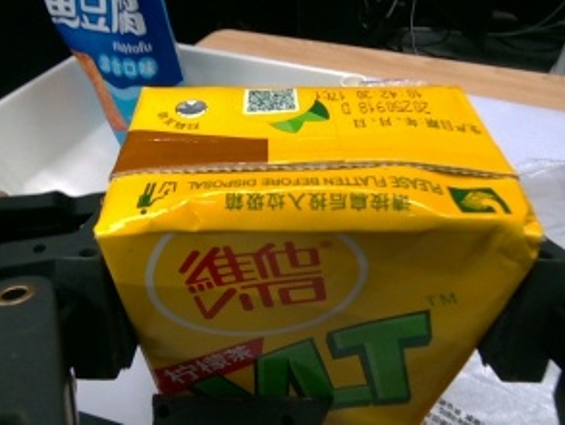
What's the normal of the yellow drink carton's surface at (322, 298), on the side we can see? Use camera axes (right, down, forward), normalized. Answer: x=0.01, y=0.62, z=-0.78
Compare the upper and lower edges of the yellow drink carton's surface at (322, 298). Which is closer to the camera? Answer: Upper
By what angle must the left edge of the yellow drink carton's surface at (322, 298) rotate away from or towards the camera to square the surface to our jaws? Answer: Turn it 3° towards the camera
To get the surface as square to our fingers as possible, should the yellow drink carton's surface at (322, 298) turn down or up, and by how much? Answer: Turn it 18° up
